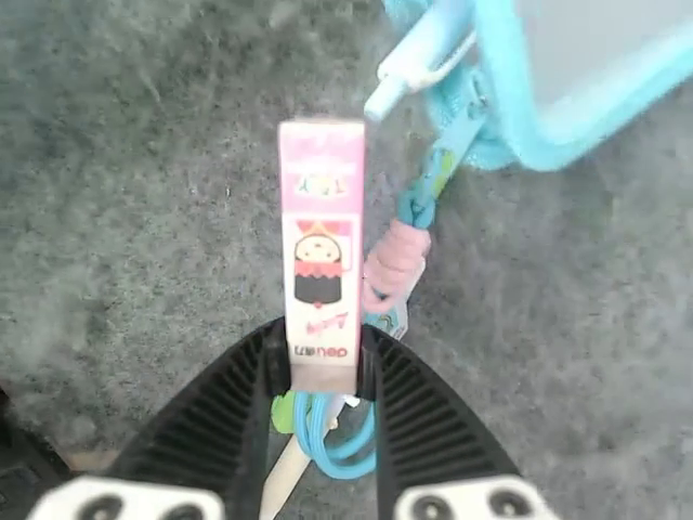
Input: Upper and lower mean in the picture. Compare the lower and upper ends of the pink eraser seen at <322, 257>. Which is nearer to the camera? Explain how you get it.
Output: Ends: upper <320, 120>; lower <325, 394>
Axis, lower to upper (right, down, forward): x=0.01, y=-0.88, z=-0.47
Result: the upper end
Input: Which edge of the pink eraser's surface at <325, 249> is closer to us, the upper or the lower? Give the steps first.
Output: Normal (right, down, forward): x=-0.09, y=0.47, z=-0.88
Result: the upper edge
